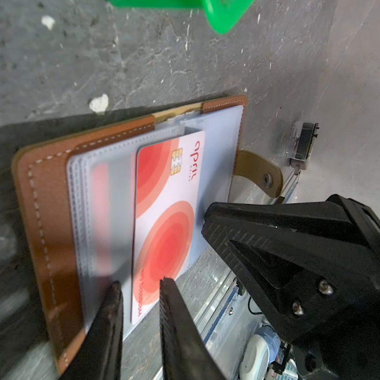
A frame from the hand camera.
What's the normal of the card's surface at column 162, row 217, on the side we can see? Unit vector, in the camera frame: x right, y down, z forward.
x=0.85, y=0.30, z=-0.43

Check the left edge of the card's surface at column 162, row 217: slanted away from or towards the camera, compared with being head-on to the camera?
towards the camera

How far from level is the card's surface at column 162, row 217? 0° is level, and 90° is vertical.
1°

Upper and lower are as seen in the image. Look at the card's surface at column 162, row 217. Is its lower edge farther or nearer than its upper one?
farther

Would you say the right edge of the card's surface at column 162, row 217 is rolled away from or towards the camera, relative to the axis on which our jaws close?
away from the camera

